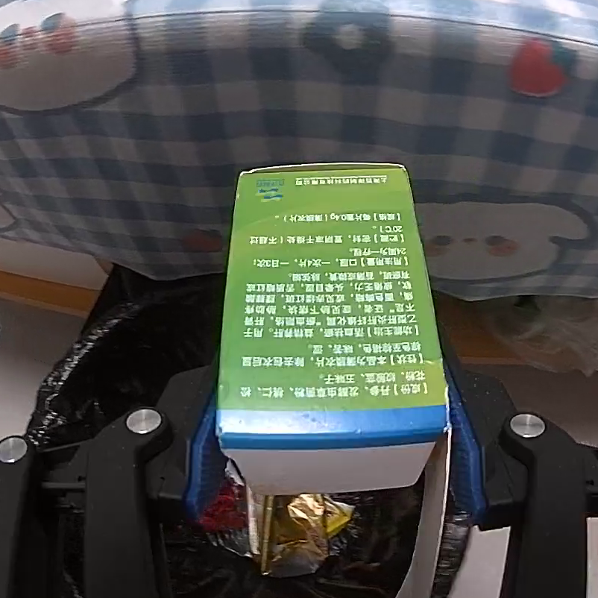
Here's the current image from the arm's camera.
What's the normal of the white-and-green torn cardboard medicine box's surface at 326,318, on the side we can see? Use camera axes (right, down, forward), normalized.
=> x=-0.03, y=-0.48, z=-0.88
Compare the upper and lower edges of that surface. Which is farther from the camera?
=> Upper.
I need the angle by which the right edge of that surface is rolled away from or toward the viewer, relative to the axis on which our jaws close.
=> 2 degrees away.
